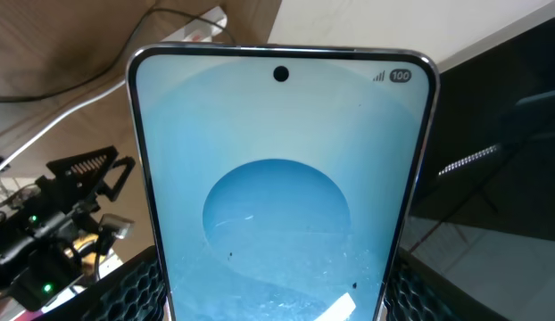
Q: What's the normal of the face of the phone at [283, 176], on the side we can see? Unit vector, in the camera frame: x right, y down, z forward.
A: [-0.01, 0.37, -0.93]
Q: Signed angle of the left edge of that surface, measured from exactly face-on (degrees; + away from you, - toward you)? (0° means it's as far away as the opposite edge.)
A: 0
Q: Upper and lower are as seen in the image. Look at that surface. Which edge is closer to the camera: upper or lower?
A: upper
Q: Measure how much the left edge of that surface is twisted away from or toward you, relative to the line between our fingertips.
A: away by 2°
